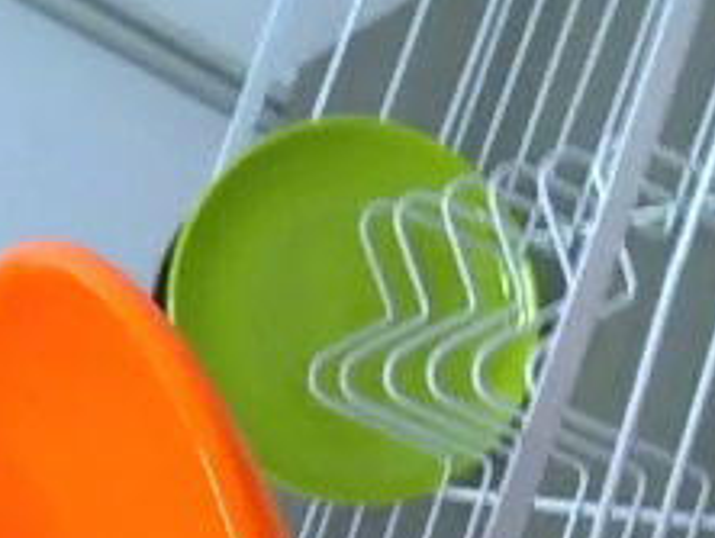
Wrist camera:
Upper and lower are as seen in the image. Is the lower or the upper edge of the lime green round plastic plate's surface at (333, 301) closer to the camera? The lower edge.
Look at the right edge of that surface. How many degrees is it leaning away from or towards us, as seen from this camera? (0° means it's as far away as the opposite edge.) 8° away from us.
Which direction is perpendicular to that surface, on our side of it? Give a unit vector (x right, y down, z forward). x=0.15, y=-0.19, z=-0.97
